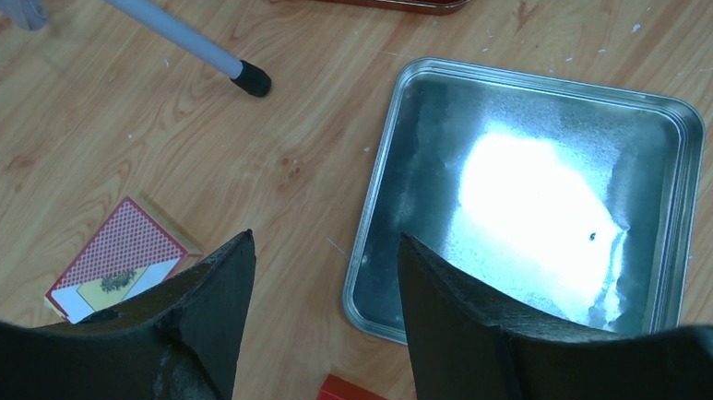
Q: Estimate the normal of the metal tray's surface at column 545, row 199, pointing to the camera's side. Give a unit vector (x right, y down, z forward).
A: [-0.09, -0.14, -0.99]
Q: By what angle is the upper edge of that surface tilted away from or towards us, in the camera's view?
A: 9° away from us
